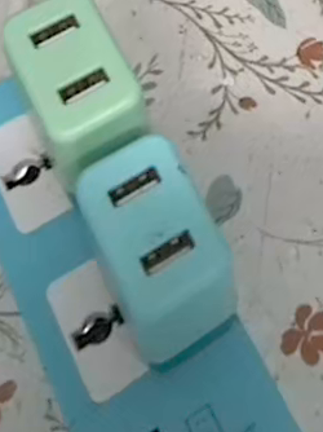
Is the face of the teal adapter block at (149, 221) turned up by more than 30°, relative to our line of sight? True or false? false
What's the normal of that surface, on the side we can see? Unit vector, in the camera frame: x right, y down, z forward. x=-0.11, y=-0.36, z=-0.93
